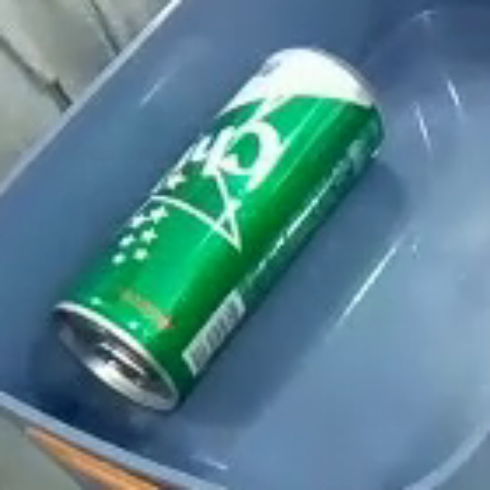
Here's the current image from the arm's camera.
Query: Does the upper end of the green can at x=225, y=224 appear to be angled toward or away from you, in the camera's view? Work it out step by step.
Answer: Ends: upper x=353, y=71; lower x=100, y=380
Axis, lower to upper (right, down, forward): [0.56, -0.71, 0.42]
Result: Away.
